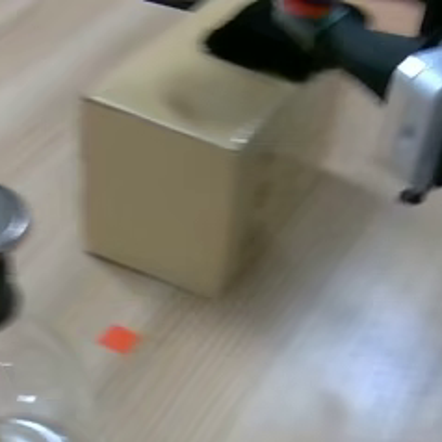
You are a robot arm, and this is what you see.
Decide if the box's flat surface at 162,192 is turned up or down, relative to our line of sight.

down

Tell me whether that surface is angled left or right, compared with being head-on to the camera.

left

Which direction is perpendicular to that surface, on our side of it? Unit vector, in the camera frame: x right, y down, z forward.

(-0.45, 0.47, -0.76)

